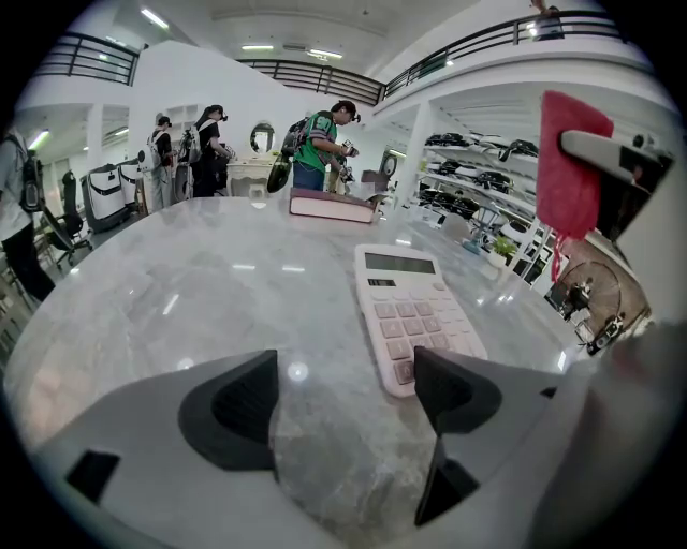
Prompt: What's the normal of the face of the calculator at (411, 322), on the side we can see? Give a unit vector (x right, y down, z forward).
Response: x=0.20, y=-0.70, z=-0.69

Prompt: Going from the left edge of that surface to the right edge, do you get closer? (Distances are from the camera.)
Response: no

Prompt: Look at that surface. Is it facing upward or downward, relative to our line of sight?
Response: up

